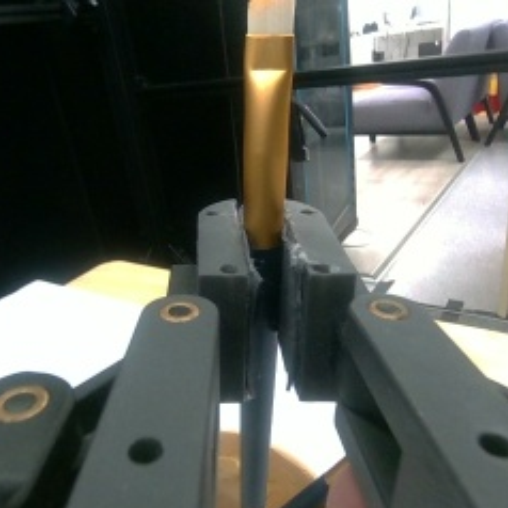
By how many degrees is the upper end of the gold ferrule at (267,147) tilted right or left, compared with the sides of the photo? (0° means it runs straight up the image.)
2 degrees right
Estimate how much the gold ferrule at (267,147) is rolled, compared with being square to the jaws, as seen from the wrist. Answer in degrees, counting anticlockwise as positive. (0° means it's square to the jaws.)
-1
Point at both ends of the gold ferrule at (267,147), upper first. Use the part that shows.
(271,35) and (263,248)
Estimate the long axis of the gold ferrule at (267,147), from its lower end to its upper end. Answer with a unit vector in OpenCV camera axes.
x=0.03, y=-0.98, z=-0.22
